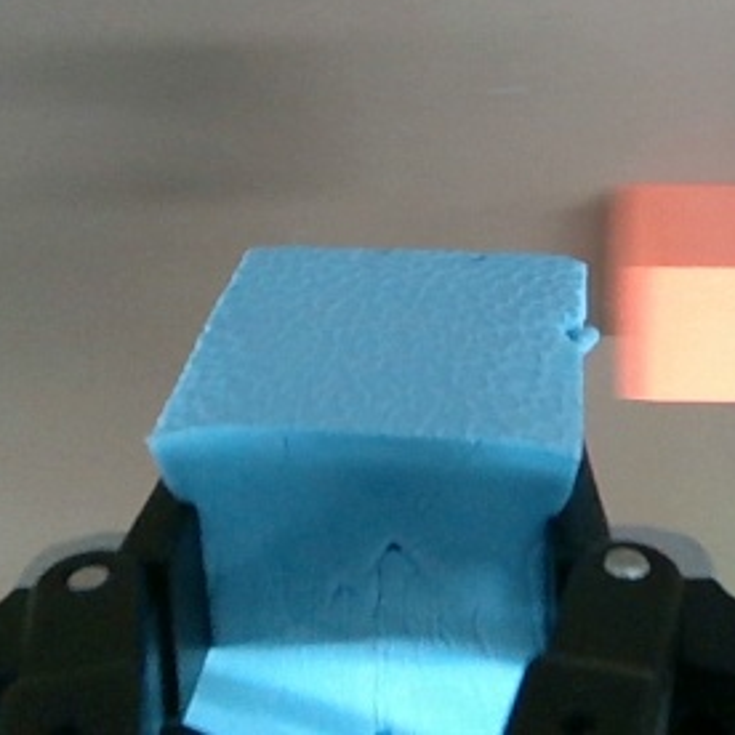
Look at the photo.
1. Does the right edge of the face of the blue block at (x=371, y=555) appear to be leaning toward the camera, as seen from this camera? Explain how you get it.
Normal (right, down, forward): (-0.19, 0.33, -0.92)
Result: Yes.
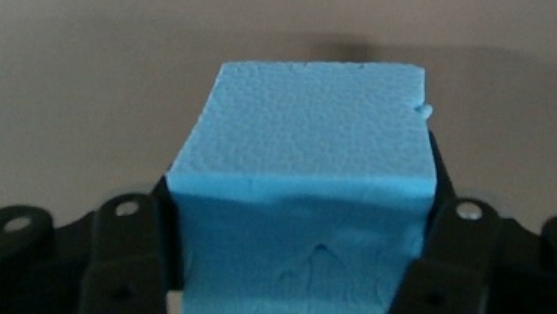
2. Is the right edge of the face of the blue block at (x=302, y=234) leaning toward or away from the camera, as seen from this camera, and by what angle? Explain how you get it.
Normal (right, down, forward): (-0.09, 0.53, -0.84)
Result: 3° toward.
